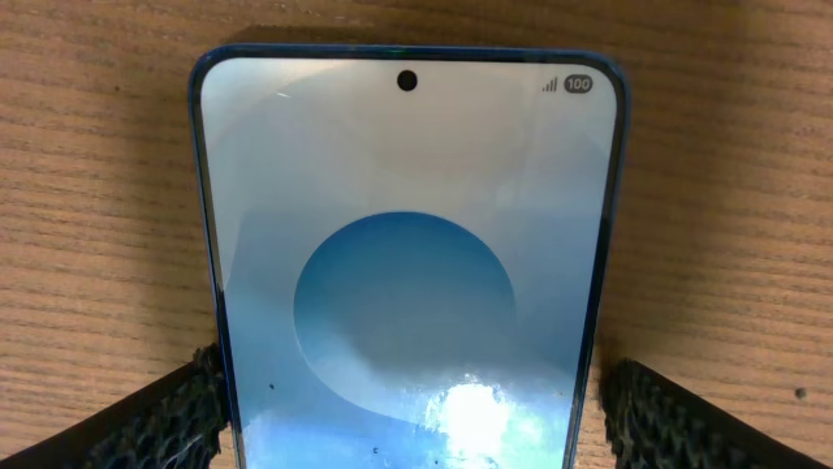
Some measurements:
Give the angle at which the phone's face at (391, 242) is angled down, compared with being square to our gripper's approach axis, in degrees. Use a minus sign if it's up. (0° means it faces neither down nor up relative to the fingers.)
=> -10
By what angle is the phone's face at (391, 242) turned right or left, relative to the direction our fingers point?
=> 0 degrees
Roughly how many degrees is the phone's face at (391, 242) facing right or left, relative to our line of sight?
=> left by 4 degrees
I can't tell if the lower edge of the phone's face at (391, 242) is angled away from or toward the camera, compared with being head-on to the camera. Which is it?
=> away
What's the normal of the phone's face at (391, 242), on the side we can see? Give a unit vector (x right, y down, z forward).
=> x=-0.01, y=0.28, z=-0.96
